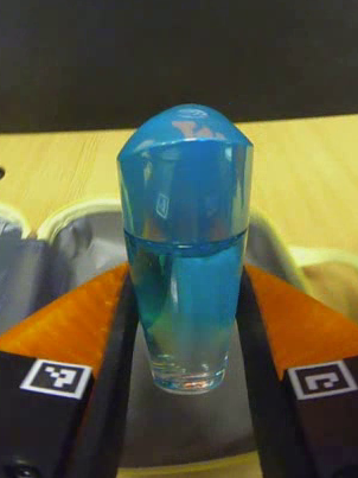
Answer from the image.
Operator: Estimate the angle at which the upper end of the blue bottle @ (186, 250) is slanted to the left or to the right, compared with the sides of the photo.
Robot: to the right by 1 degree
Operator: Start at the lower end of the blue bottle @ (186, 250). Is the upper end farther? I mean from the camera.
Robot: no
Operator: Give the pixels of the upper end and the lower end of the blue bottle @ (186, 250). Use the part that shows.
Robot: (187, 104) and (184, 393)
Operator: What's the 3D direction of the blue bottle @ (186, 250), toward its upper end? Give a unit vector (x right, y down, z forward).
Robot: [0.00, -0.81, -0.58]
